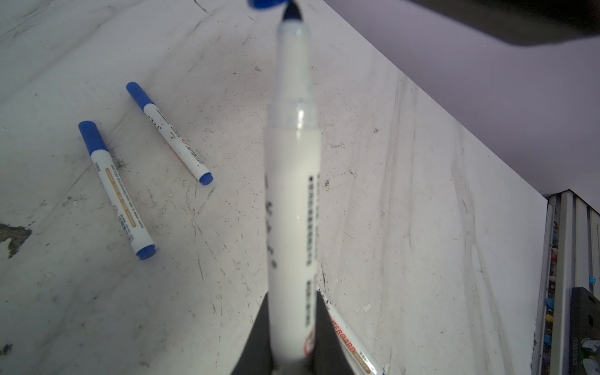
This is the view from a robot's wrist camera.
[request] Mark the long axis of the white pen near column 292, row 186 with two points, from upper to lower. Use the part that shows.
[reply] column 292, row 1 and column 292, row 373
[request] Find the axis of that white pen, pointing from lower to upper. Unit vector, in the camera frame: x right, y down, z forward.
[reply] (0.01, -0.97, -0.23)
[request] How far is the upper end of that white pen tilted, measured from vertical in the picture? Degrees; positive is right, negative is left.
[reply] 0
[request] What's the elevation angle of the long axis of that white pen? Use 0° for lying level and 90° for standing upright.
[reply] 38 deg
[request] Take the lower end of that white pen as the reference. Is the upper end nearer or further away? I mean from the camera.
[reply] nearer
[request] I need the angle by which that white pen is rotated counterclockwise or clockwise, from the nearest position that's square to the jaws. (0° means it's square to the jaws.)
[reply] 0 deg
